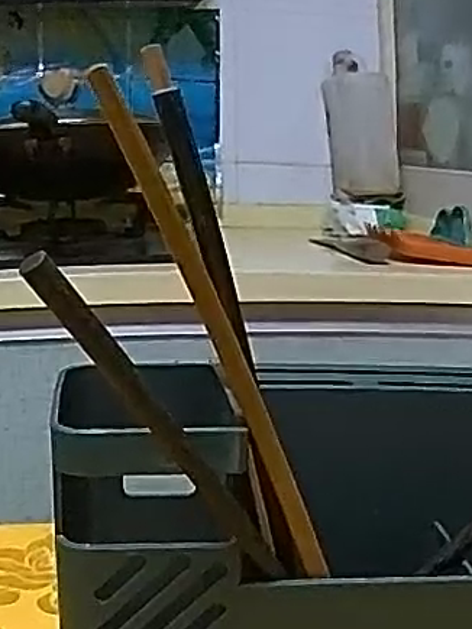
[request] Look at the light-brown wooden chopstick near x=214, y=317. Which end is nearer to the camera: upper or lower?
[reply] The upper end
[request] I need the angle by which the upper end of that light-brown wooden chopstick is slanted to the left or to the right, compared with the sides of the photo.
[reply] 24 deg to the left
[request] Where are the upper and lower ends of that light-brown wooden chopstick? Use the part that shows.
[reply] x=93, y=65 and x=319, y=578
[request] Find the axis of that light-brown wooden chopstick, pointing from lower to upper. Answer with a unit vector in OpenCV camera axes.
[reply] (-0.37, -0.89, -0.26)
